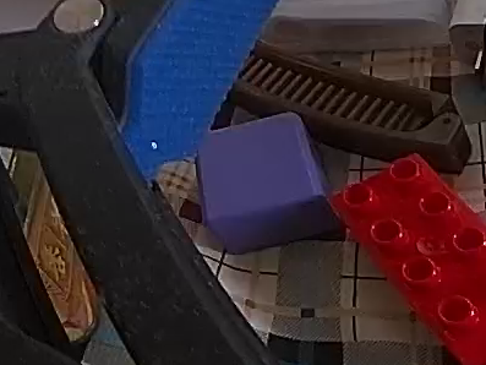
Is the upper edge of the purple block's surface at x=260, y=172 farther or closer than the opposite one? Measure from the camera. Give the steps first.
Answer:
Normal (right, down, forward): [-0.35, -0.57, -0.74]
Result: farther
